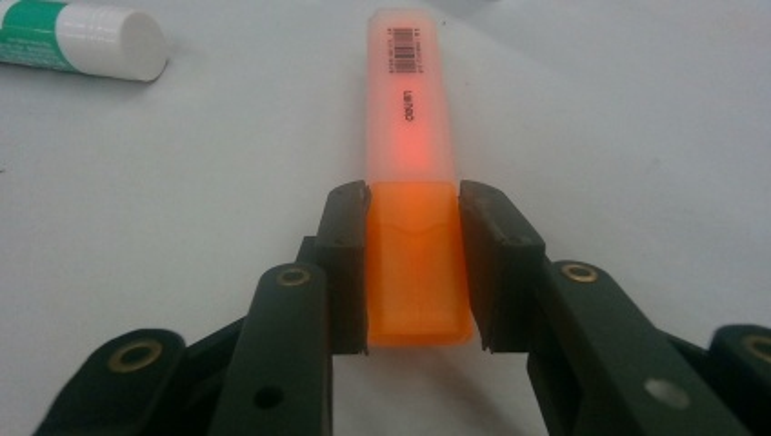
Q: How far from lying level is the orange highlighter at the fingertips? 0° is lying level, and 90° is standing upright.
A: 3 degrees
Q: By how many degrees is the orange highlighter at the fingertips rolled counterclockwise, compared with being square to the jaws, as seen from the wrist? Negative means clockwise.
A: 1
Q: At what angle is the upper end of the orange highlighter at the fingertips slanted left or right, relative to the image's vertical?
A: left by 3 degrees
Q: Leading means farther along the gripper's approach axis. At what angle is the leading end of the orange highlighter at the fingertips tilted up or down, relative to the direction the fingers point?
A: up by 46 degrees
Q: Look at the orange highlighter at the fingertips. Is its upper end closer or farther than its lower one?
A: farther
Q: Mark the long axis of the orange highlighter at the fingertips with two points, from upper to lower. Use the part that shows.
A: column 402, row 7 and column 417, row 345
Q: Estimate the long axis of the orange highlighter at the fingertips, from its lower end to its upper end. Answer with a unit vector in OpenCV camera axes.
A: [-0.01, -0.90, 0.43]
